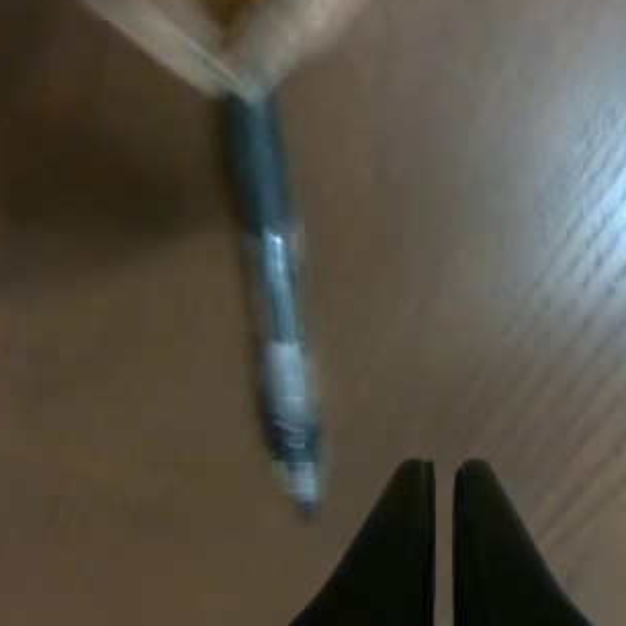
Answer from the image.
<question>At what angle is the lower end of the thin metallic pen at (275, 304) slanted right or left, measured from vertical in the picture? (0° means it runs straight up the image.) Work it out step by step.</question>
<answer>Ends: lower (304, 518); upper (248, 95)
Result: Right by 7°.</answer>
